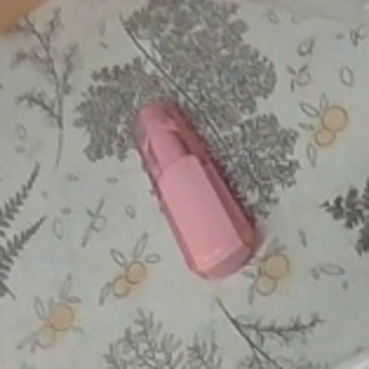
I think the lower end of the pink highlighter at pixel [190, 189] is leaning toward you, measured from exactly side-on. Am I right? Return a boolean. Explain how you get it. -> Ends: lower [231, 272]; upper [148, 104]
Axis, upper to lower (right, down, forward): (0.34, 0.68, -0.65)
Result: true
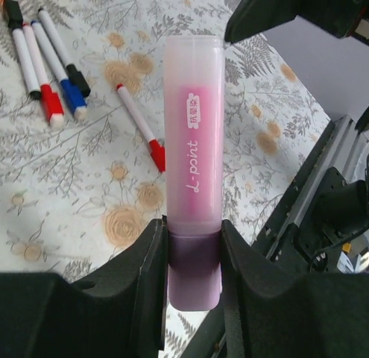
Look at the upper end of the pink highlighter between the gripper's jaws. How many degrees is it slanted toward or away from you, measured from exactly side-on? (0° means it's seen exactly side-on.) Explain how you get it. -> Ends: upper [192, 36]; lower [194, 310]
Axis, lower to upper (right, down, forward): (-0.01, -0.97, -0.23)
Result: toward me by 15°
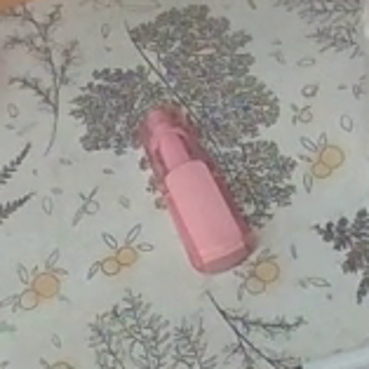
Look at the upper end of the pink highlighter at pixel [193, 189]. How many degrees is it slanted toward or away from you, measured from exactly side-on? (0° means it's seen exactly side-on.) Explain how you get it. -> Ends: upper [153, 109]; lower [231, 268]
Axis, lower to upper (right, down, forward): (-0.35, -0.69, 0.63)
Result: away from me by 39°
